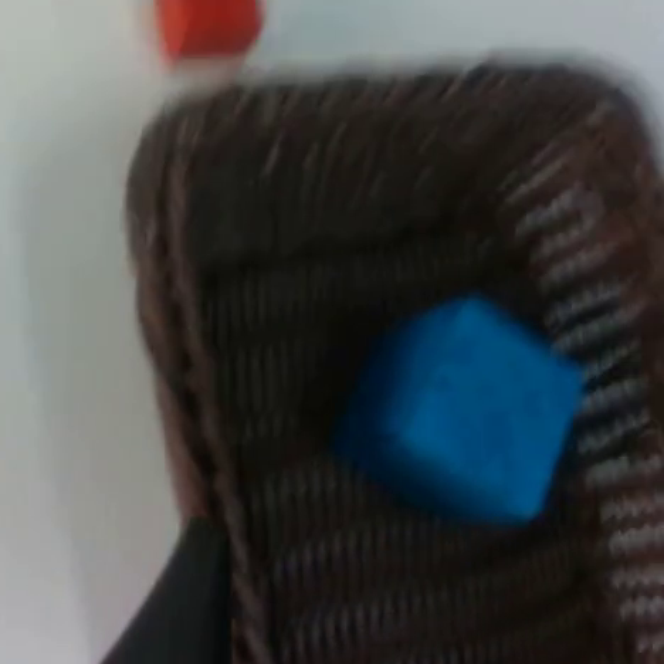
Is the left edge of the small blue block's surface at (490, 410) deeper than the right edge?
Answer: Nope.
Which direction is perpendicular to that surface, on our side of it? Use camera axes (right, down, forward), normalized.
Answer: [0.42, -0.13, -0.90]
